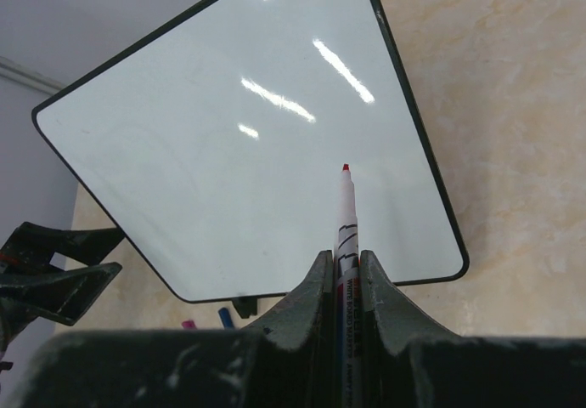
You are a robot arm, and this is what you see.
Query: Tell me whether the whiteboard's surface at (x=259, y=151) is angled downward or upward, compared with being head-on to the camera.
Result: downward
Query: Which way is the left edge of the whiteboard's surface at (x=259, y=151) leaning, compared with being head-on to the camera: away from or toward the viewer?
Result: away from the viewer
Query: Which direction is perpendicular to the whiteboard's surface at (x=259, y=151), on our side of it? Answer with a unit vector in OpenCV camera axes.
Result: x=-0.43, y=0.55, z=-0.72
